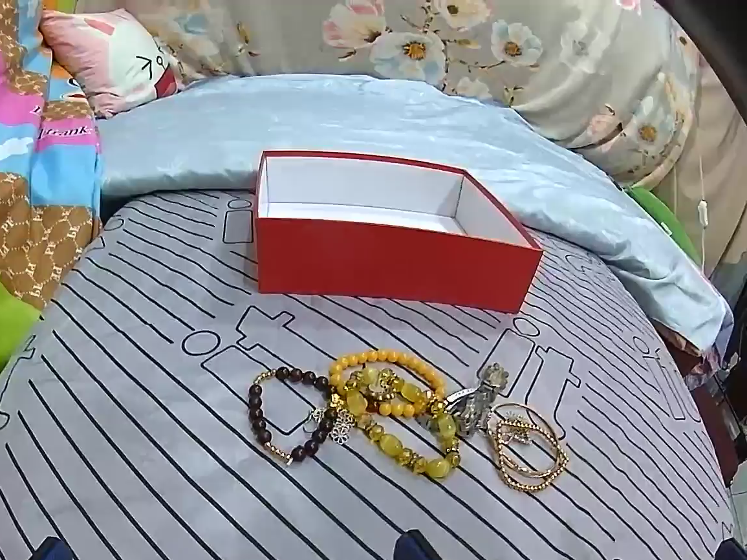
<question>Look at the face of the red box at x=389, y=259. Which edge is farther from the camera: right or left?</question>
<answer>right</answer>
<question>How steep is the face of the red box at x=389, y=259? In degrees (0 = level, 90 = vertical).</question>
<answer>90°</answer>
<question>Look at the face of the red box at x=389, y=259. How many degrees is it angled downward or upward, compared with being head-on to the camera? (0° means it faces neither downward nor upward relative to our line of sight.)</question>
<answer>33° down</answer>
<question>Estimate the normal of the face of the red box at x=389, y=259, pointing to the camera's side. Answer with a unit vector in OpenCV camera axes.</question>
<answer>x=0.15, y=0.58, z=-0.80</answer>
